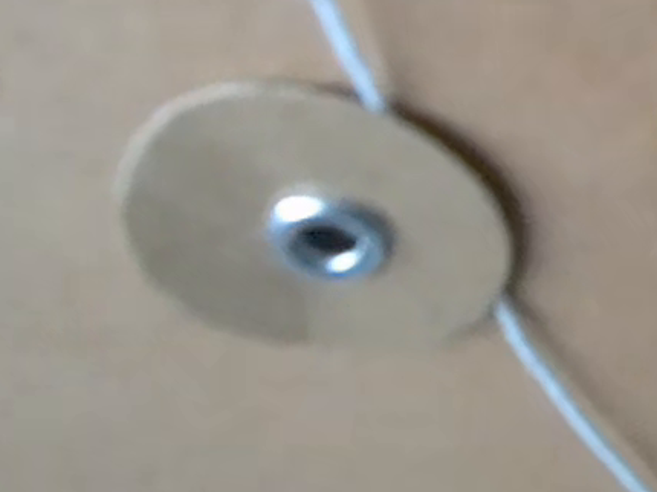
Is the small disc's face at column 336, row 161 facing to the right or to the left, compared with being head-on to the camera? Left
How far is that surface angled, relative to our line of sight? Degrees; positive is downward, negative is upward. 44
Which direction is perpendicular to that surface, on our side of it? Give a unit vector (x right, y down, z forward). x=-0.36, y=0.69, z=-0.62
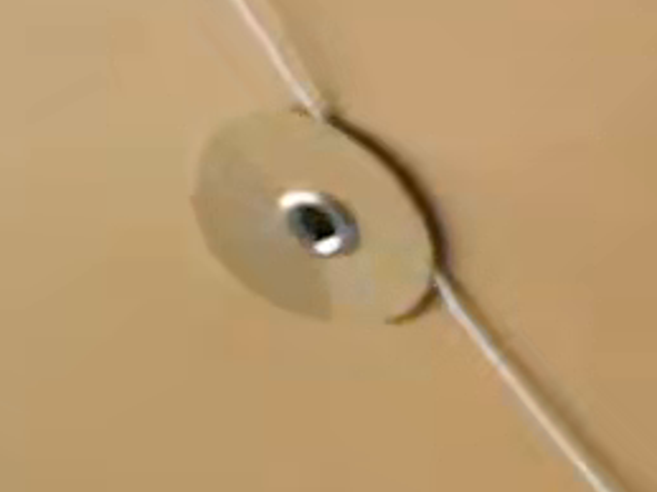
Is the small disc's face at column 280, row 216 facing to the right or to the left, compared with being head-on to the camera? Left
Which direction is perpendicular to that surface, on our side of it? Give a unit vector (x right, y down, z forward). x=-0.50, y=0.54, z=-0.68
